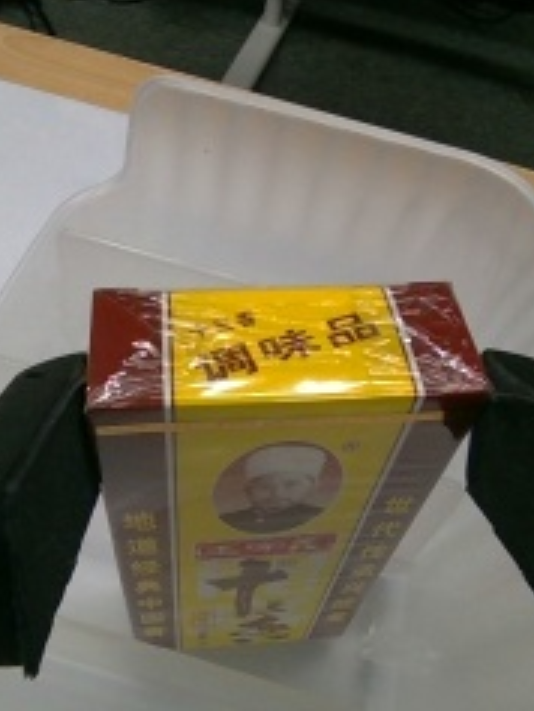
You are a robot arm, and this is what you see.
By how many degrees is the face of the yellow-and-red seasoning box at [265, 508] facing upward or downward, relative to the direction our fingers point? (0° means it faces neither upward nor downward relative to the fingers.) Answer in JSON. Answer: {"direction": "down", "degrees": 30}
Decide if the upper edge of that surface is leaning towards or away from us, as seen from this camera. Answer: Towards.
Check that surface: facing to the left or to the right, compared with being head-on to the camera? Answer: Right.
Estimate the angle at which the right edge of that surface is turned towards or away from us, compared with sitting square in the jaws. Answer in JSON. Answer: {"direction": "away", "degrees": 4}
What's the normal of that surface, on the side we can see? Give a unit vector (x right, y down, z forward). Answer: x=0.12, y=0.75, z=-0.65
